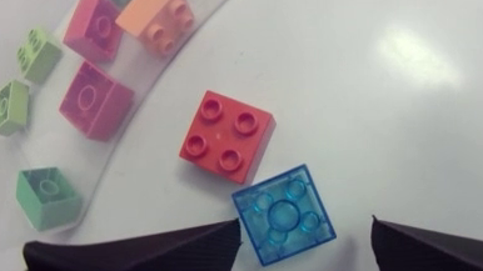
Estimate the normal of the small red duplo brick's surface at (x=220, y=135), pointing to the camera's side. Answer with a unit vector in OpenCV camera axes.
x=-0.19, y=-0.14, z=-0.97
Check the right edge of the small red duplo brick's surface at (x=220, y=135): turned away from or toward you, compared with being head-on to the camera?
toward me
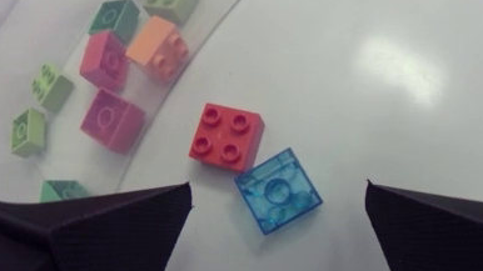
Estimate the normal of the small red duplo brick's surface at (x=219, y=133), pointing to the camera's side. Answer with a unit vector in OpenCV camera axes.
x=-0.19, y=-0.24, z=-0.95
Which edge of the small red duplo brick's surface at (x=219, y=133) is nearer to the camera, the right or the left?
the right edge
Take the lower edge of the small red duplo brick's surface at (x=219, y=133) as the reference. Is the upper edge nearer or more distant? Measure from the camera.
more distant
